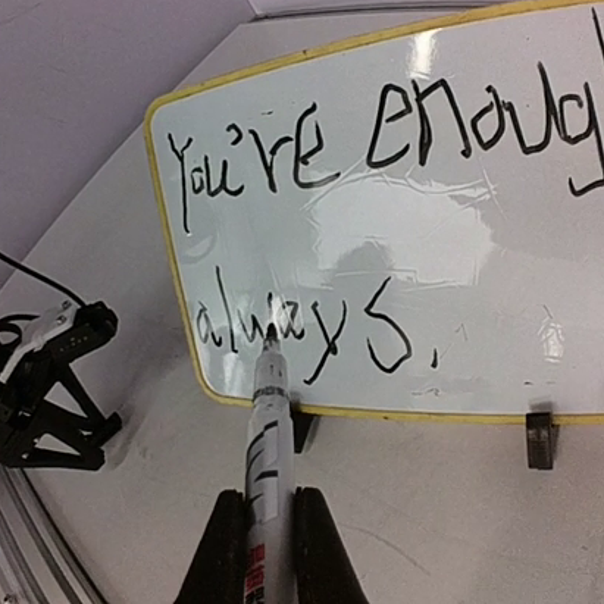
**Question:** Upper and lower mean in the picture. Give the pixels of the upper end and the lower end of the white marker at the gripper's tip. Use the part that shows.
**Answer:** 273,324 and 268,603

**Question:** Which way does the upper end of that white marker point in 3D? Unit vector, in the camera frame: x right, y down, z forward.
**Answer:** x=-0.04, y=-0.54, z=0.84

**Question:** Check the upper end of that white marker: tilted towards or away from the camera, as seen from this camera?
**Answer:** Away

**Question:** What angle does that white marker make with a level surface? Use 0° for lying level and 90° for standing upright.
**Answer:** 19 degrees

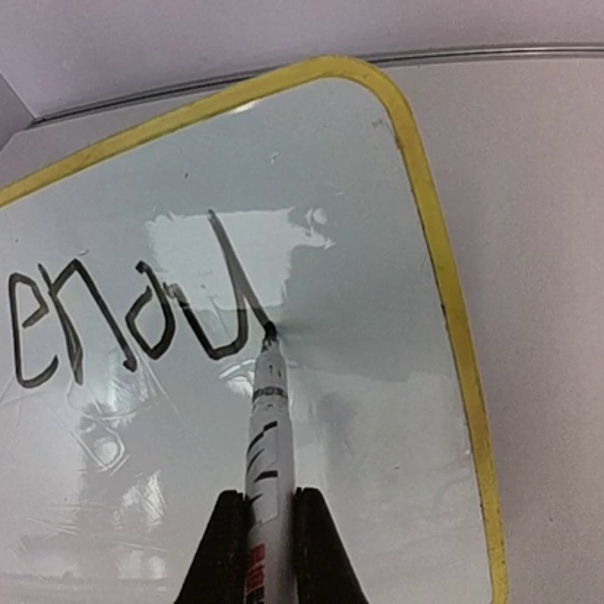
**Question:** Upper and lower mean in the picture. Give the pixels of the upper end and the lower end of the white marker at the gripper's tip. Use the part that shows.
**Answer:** 272,323 and 269,603

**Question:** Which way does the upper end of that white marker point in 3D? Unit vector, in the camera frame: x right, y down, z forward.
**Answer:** x=-0.05, y=-0.42, z=0.91

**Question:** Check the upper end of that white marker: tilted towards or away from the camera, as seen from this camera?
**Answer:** Away

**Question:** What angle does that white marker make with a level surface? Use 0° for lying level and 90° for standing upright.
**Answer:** 28 degrees

